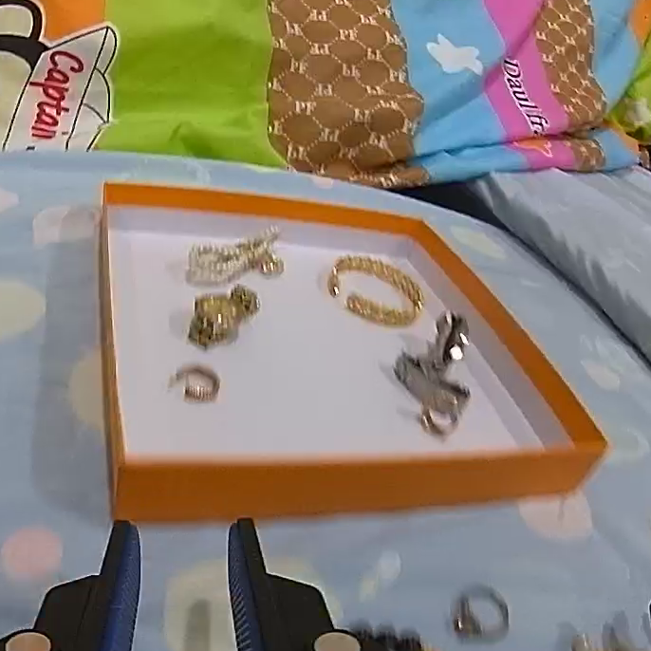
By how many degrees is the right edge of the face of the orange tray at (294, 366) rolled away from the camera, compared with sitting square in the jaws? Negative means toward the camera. 7
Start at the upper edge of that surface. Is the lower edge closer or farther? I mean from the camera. Closer
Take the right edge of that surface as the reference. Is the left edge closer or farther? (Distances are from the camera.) Closer
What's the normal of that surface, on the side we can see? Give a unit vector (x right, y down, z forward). x=0.29, y=-0.79, z=-0.54
